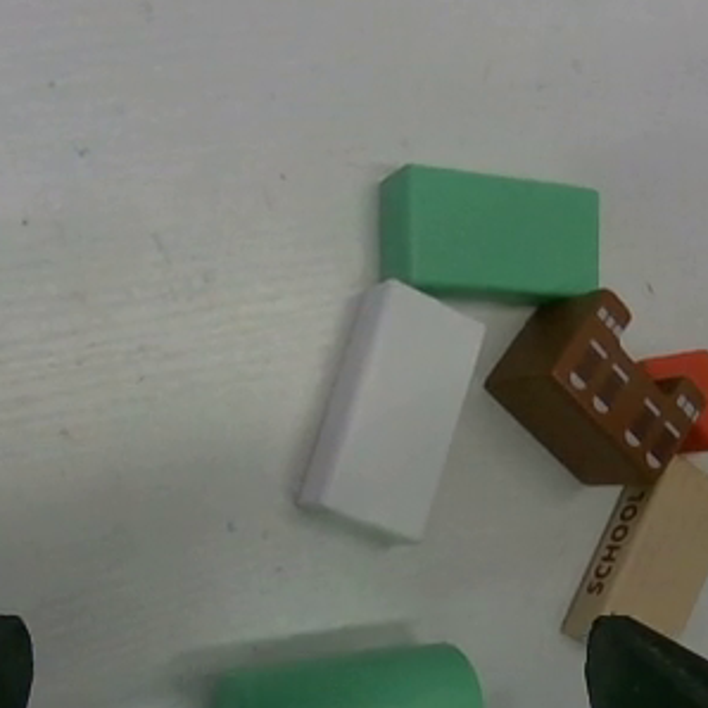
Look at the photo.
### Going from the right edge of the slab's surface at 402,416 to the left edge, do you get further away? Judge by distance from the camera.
No

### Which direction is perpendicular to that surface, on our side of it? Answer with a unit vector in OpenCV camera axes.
[0.29, -0.10, -0.95]

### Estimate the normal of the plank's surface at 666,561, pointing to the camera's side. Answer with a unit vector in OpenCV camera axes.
[0.53, 0.05, -0.85]

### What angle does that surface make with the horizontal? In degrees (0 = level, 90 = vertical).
11 degrees

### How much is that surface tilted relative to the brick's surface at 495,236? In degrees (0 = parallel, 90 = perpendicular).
10 degrees

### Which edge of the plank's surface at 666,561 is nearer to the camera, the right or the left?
Left

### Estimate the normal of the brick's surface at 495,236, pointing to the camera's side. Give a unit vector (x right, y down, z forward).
[0.42, -0.08, -0.90]

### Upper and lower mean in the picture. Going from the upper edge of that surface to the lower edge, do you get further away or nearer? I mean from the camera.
Nearer

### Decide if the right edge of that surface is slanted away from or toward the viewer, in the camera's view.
Away

